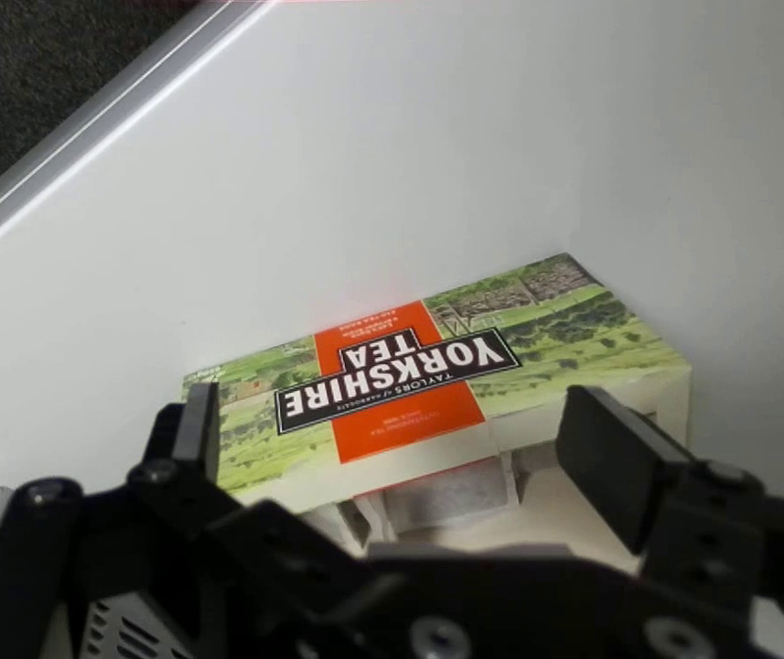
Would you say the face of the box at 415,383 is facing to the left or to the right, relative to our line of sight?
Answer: left
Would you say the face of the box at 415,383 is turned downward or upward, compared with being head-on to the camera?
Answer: up
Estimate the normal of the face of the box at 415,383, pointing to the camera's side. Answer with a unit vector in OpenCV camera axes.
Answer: (-0.23, -0.81, -0.54)
